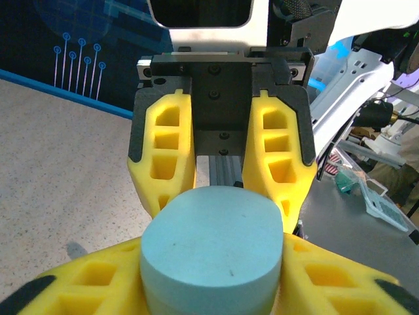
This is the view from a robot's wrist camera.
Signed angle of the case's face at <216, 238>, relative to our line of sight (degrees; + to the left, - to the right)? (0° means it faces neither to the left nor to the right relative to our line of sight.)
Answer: -4
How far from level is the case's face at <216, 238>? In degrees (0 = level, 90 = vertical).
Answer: 18°.
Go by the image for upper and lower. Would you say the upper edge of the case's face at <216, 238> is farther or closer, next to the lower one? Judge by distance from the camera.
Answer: Farther.
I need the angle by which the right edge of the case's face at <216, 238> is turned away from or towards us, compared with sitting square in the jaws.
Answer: 3° away from us.
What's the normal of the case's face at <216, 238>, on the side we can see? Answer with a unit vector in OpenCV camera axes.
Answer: [0.04, -0.89, -0.45]
